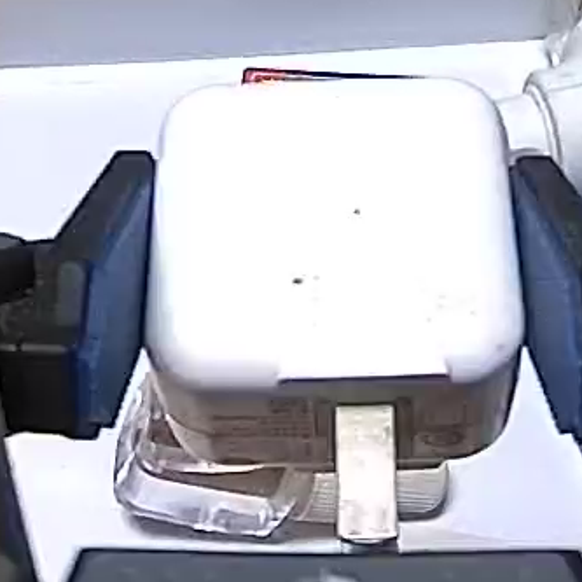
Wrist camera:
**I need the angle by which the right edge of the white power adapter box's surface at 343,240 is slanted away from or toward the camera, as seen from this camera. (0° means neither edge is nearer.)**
toward by 2°

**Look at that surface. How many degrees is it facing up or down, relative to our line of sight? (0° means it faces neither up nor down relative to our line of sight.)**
up by 33°

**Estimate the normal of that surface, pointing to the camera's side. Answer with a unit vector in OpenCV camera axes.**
[-0.06, -0.51, -0.86]

